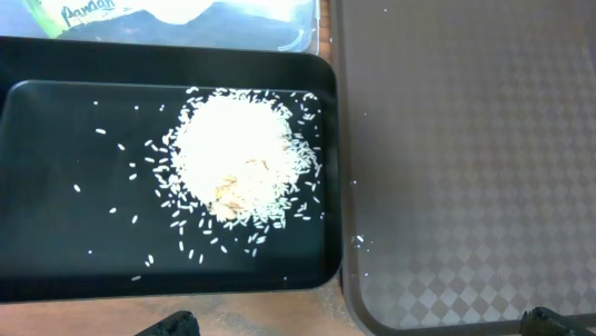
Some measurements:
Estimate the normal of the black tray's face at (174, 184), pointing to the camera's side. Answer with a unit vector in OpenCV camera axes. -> (0.00, -0.34, -0.94)
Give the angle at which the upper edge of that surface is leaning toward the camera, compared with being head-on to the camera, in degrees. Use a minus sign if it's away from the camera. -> -18
